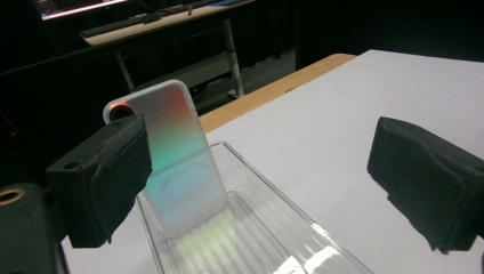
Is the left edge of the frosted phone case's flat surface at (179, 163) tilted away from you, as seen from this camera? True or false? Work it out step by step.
Normal (right, down, forward): x=0.47, y=0.25, z=-0.85
Result: false
